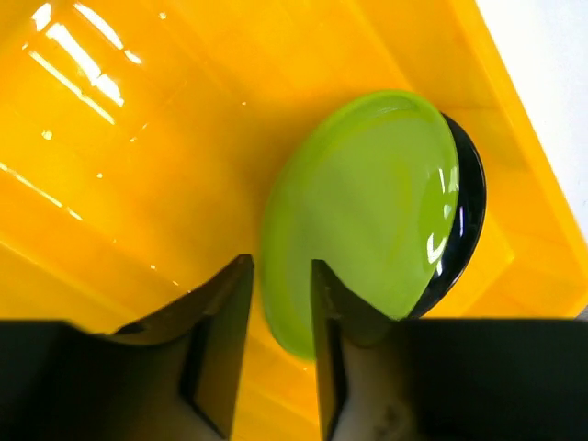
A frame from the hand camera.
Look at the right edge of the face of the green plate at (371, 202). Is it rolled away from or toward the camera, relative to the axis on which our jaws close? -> Away.
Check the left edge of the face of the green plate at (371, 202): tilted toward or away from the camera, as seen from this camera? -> Toward.
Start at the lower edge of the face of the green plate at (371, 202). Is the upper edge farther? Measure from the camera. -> Nope.
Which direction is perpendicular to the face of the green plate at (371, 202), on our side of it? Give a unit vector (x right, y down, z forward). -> (0.27, 0.22, -0.94)
